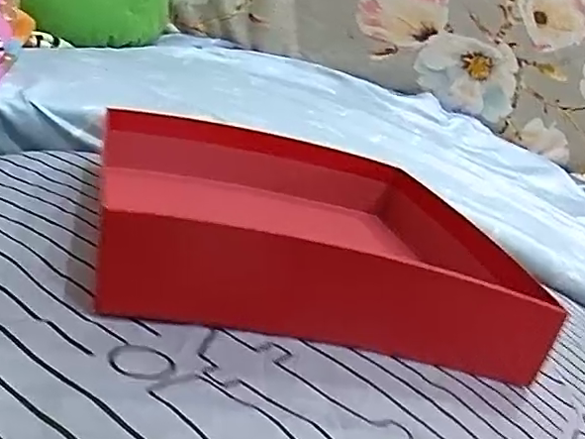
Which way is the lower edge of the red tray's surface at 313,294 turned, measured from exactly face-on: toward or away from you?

away from me

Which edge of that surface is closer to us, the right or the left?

the left edge

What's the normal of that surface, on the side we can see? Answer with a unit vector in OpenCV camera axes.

(0.24, 0.37, -0.90)

